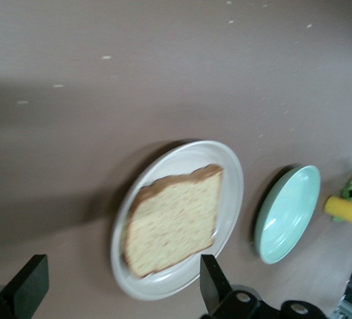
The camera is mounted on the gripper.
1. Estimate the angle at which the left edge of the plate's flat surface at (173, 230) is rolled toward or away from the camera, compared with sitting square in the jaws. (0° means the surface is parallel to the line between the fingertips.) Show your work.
Normal (right, down, forward): (0.65, 0.32, -0.69)
Line between the fingertips: (0.99, -0.02, 0.13)
Result: 33 degrees toward the camera
